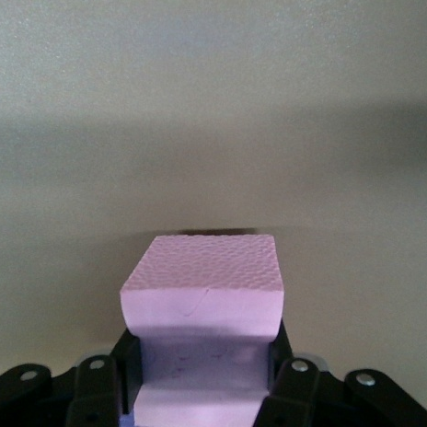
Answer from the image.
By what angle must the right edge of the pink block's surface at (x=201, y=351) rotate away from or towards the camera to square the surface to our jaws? Turn it away from the camera by 3 degrees.
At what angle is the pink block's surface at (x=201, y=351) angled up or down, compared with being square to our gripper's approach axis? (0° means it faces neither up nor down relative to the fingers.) Down by 9 degrees.
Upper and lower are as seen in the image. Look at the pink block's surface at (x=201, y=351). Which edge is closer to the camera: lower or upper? Upper.
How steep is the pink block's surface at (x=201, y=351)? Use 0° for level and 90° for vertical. 7 degrees.
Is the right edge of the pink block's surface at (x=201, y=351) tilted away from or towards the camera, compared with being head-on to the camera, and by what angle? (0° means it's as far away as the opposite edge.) Towards by 8 degrees.
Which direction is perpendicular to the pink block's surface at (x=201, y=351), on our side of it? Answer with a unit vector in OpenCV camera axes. x=-0.09, y=0.25, z=-0.96
